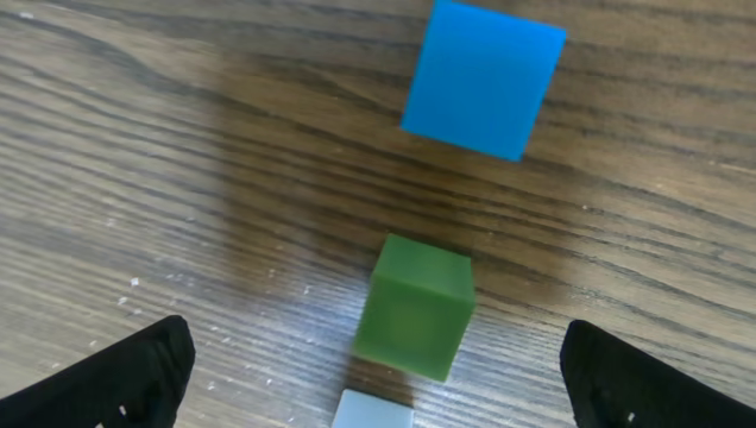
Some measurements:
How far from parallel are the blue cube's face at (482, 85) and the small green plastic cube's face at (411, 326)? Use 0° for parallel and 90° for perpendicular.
4 deg
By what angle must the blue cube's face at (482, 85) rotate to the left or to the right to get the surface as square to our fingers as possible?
turn it 11 deg to the right
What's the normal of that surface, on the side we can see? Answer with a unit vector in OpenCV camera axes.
(-0.18, 0.27, -0.94)
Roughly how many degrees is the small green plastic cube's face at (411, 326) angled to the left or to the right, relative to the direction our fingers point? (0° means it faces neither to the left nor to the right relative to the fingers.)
7 deg to the left
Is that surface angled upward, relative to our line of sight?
no
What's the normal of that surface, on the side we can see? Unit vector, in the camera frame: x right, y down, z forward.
(-0.13, 0.25, -0.96)
